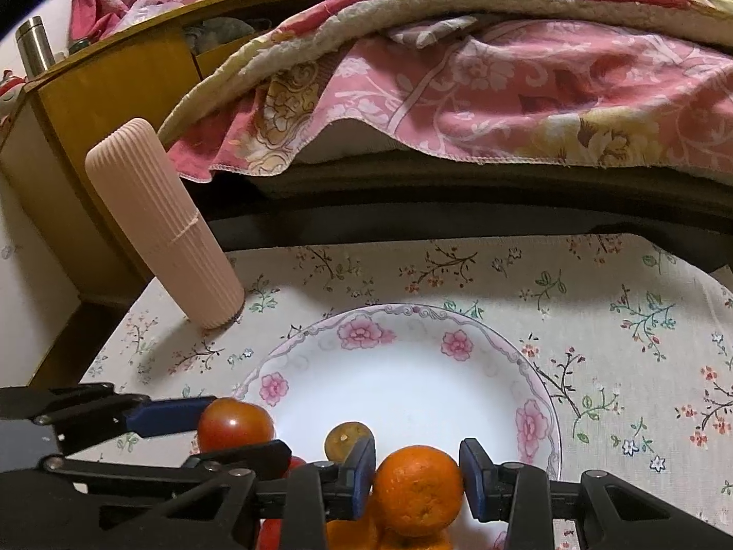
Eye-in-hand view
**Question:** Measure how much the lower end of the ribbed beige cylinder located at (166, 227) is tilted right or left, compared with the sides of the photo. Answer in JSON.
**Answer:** {"direction": "right", "degrees": 32}

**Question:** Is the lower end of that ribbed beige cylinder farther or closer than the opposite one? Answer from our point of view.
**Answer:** farther

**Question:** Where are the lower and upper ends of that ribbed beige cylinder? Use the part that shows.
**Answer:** (229, 321) and (113, 131)

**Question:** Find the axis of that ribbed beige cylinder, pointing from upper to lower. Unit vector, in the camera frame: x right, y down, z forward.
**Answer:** (0.25, 0.74, 0.62)

